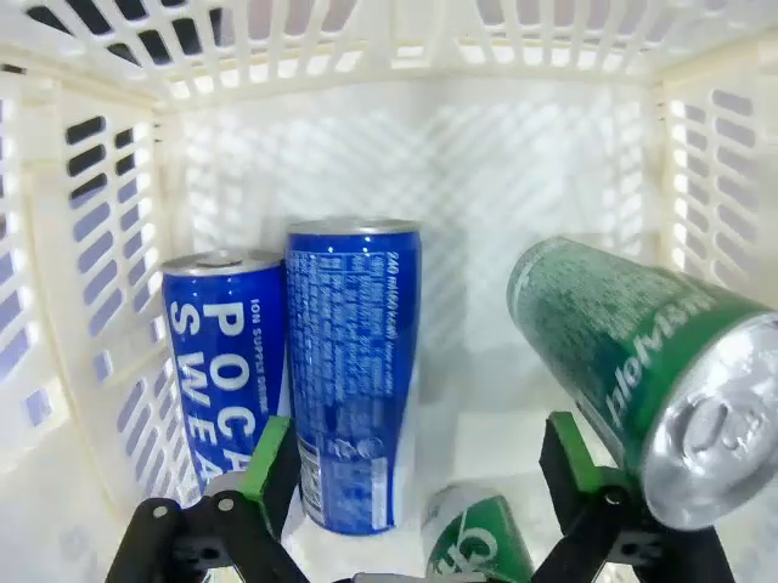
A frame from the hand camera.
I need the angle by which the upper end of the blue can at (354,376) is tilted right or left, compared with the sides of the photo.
0°
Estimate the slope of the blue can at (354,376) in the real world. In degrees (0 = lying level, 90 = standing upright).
2°
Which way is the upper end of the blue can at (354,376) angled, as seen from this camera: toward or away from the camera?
toward
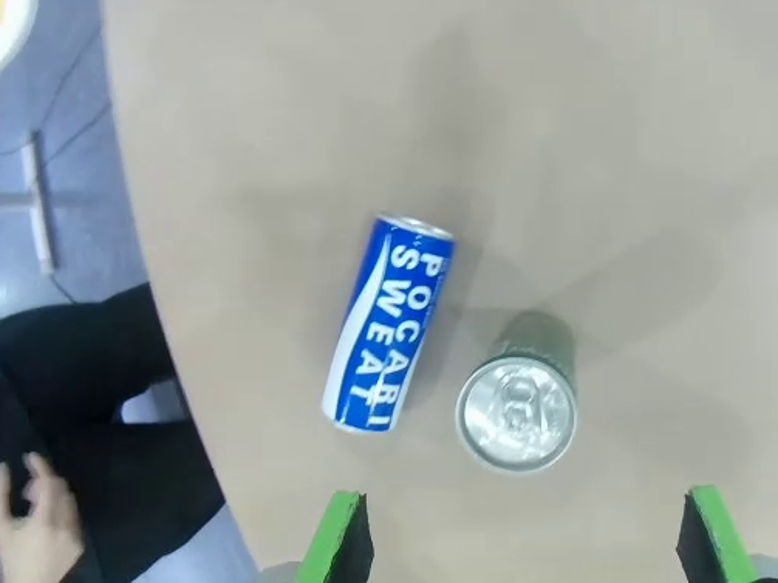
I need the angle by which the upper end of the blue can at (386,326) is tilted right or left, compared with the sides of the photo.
16° right
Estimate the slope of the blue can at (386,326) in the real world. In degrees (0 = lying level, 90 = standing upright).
0°
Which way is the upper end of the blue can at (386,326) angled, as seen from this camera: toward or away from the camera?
toward
